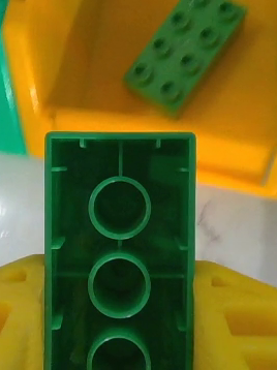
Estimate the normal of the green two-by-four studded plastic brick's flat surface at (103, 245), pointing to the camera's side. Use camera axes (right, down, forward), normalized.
[0.03, 0.01, -1.00]
